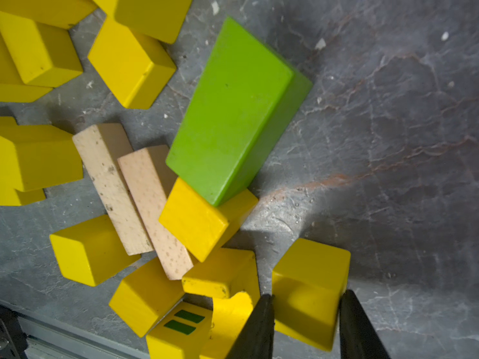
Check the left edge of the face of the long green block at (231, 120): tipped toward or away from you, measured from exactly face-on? Away
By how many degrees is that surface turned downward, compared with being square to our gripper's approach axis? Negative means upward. -10
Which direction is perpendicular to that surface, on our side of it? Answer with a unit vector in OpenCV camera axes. (-0.53, 0.25, -0.81)
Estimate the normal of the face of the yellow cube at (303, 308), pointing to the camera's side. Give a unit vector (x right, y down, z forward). (-0.56, 0.11, -0.82)
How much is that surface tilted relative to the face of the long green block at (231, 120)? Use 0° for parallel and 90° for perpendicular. 8°
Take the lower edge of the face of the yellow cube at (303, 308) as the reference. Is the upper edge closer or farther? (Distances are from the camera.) Closer
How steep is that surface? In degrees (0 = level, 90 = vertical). 9°
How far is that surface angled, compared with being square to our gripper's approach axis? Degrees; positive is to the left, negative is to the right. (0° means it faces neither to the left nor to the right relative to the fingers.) 18
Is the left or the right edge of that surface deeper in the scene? Left
